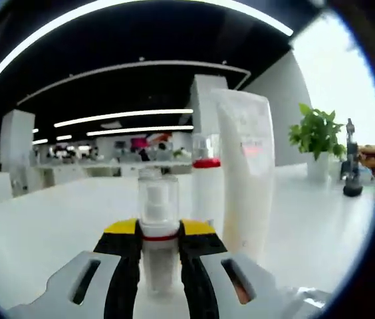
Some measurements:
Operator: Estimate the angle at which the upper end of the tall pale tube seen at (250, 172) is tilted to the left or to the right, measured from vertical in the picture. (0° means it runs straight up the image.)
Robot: Left by 1 deg.
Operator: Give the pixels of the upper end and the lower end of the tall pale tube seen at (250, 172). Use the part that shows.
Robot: (237, 84) and (239, 261)
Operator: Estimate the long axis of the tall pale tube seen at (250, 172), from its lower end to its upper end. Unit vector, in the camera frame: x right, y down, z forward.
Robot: [-0.07, -1.00, 0.00]
